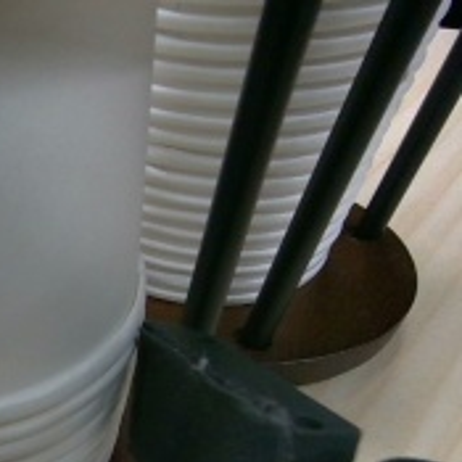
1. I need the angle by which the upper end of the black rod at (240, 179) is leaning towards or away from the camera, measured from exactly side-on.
Towards the camera by 28°
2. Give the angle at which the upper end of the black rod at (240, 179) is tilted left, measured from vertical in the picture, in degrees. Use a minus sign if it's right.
-16
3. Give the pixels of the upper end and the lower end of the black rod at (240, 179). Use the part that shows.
(291, 1) and (198, 330)
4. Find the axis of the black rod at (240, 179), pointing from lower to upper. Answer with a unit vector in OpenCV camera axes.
(0.19, -0.84, -0.52)
